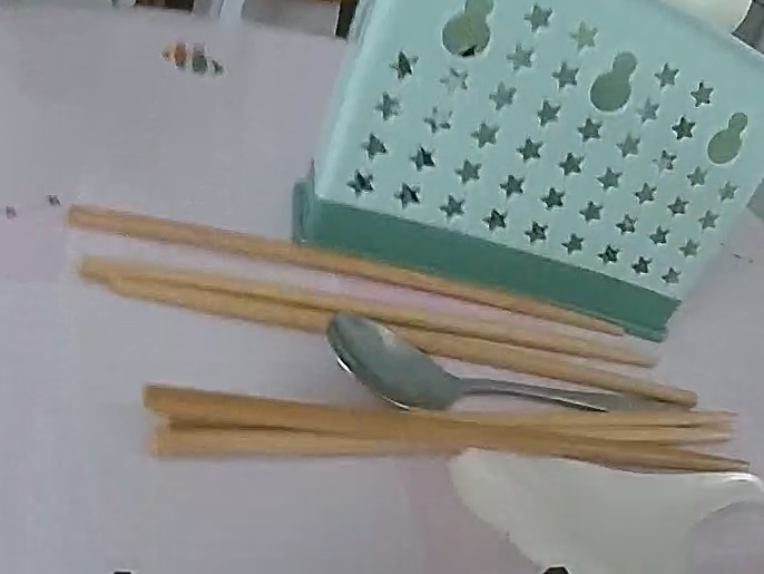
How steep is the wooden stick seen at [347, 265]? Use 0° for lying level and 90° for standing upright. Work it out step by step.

Ends: left [66, 215]; right [624, 332]
Axis, right to left (right, down, forward): (-0.95, -0.20, -0.26)
Up: (0.32, -0.78, -0.54)
Result: 1 degree.

